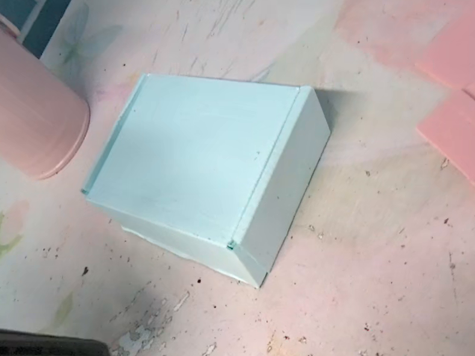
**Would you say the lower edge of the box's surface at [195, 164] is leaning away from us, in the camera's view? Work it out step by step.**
Normal (right, down, forward): [-0.53, -0.54, -0.66]
Result: No.

